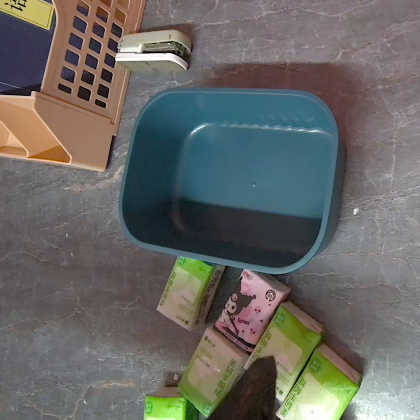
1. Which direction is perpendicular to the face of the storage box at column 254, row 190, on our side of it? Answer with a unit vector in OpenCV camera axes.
(-0.64, -0.11, -0.76)
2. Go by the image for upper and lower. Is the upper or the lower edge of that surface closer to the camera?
Lower
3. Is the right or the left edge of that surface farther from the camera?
Left
